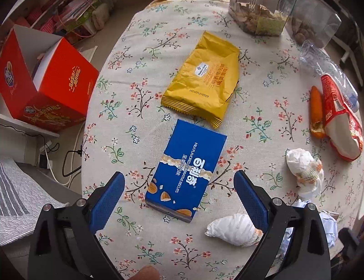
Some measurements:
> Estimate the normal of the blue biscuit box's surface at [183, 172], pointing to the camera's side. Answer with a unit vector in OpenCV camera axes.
x=-0.13, y=-0.19, z=-0.97
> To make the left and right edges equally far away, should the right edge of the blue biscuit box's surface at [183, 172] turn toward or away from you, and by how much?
Turn it 7 degrees away from me
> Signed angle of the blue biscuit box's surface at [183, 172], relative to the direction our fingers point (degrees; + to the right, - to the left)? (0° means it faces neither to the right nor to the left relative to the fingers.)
-11
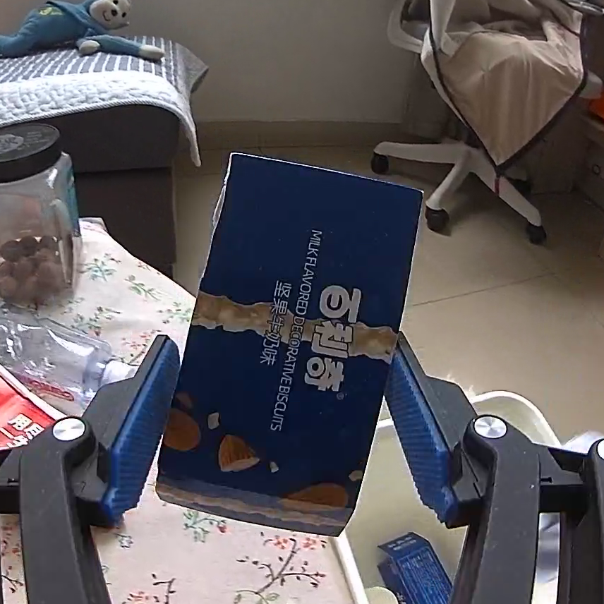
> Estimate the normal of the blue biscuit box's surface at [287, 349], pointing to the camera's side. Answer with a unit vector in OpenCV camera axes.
x=0.01, y=-0.08, z=-1.00
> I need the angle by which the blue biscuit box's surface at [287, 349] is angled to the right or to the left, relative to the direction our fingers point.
3 degrees left
